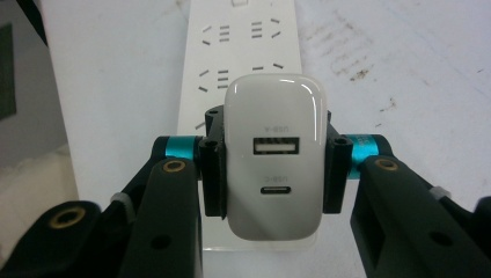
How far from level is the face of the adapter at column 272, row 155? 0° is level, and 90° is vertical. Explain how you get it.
Normal (right, down, forward): (-0.05, 0.14, -0.99)
Up: (-0.14, -0.36, -0.92)
Result: 29°.
